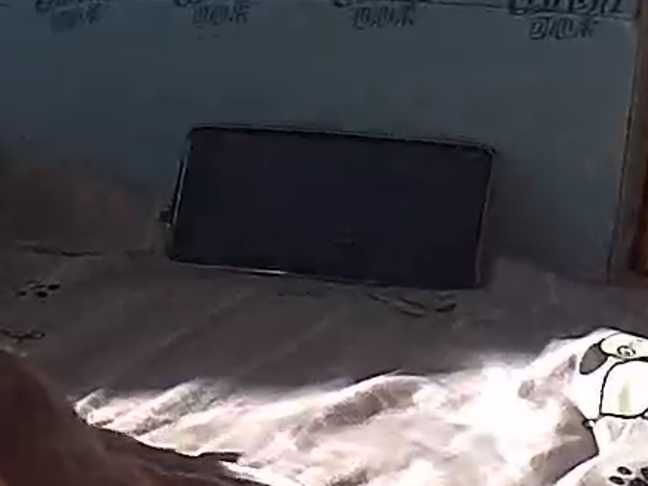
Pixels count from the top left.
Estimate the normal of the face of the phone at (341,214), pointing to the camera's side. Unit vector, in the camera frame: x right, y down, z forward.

x=-0.27, y=-0.21, z=-0.94

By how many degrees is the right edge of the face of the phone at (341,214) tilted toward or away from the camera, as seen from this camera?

15° toward the camera.

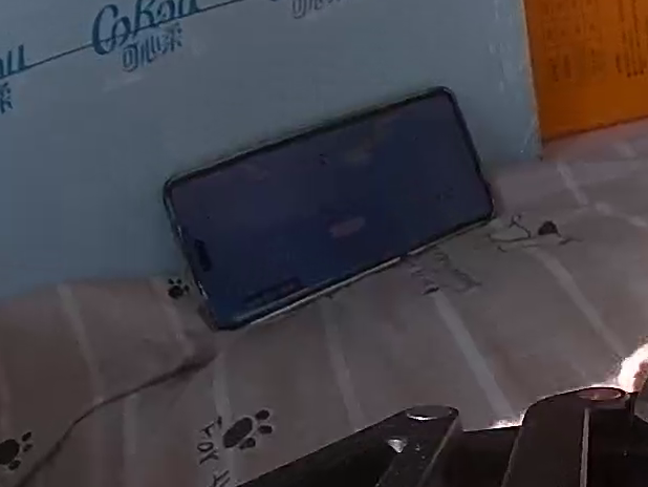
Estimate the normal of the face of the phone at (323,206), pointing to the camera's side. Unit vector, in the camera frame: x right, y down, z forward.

x=0.21, y=-0.16, z=-0.97

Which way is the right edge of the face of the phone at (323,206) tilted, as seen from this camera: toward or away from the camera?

Away from the camera.

